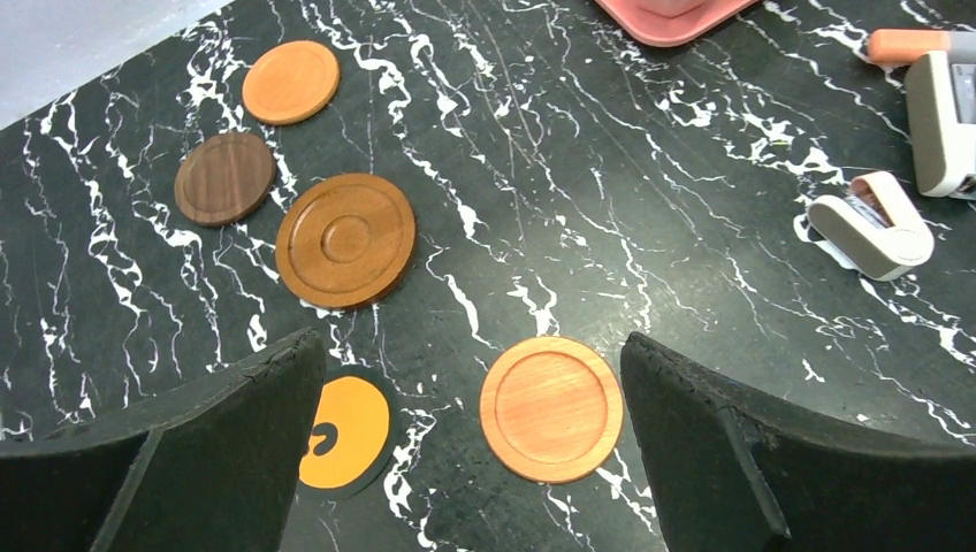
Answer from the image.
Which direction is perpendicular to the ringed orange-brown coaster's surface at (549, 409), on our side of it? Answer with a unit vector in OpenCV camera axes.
(-0.13, -0.35, -0.93)
